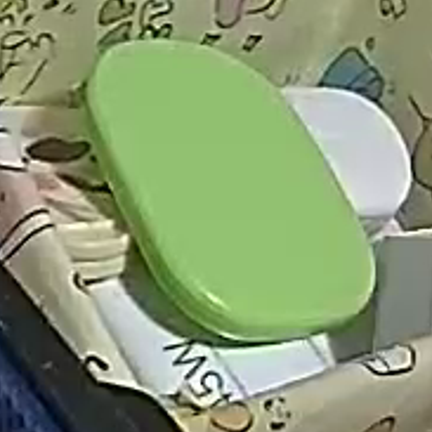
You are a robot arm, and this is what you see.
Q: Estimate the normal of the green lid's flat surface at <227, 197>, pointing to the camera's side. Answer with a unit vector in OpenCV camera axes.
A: (0.51, -0.62, -0.59)
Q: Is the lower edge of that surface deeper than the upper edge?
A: Nope
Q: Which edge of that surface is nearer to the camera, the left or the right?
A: Left
